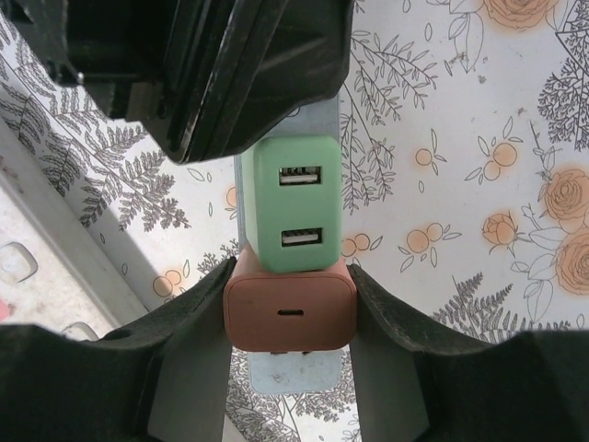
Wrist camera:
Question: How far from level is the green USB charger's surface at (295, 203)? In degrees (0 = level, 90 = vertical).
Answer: 4 degrees

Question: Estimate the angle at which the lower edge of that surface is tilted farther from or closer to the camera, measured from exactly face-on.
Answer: farther by 9 degrees

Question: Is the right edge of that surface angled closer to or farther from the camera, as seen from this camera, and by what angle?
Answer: farther by 8 degrees

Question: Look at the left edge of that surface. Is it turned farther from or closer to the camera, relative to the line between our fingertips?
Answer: closer

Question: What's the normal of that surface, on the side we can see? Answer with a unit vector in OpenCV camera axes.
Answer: [0.13, 0.21, -0.97]

